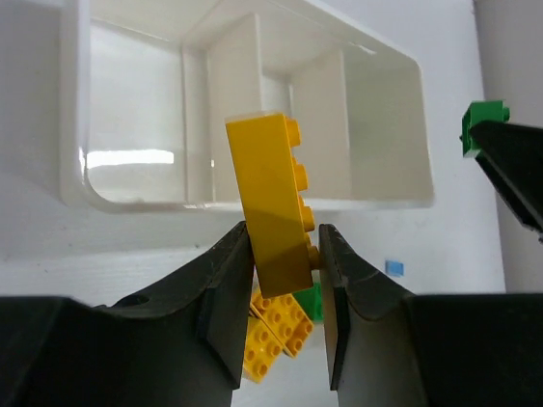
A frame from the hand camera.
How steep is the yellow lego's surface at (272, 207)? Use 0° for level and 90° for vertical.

43 deg

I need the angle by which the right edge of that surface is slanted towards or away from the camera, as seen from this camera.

3 deg away

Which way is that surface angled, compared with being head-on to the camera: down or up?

down

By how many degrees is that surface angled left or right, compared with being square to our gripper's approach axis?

10 deg right

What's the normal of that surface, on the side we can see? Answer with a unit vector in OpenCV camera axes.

(0.04, 0.27, -0.96)

